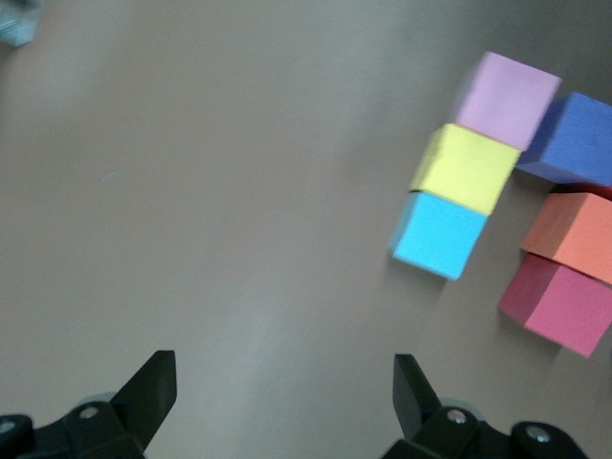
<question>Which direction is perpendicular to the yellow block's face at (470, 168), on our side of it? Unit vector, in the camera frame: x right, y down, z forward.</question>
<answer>[-0.13, 0.09, -0.99]</answer>
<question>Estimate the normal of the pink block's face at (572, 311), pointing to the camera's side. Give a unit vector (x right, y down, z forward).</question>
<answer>[-0.13, 0.10, -0.99]</answer>
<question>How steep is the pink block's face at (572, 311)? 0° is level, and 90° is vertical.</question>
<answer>0 degrees</answer>
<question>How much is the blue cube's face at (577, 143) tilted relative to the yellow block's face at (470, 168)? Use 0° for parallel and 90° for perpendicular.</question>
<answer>1 degree</answer>
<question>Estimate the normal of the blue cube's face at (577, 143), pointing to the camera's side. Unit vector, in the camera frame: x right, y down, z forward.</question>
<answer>[-0.11, 0.09, -0.99]</answer>
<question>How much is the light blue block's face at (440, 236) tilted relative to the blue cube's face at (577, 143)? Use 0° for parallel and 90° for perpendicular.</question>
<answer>1 degree</answer>
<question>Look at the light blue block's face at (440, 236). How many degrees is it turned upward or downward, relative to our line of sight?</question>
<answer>6 degrees downward</answer>
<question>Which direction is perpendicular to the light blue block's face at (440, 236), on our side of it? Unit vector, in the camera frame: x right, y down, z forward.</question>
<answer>[-0.13, 0.09, -0.99]</answer>
